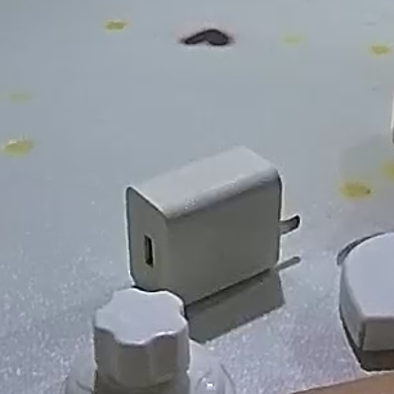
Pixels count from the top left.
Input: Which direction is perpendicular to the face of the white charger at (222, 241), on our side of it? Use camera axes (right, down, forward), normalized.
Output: x=0.52, y=0.40, z=-0.75
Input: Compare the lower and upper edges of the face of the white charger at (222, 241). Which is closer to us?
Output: the upper edge
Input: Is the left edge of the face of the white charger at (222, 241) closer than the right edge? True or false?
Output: true
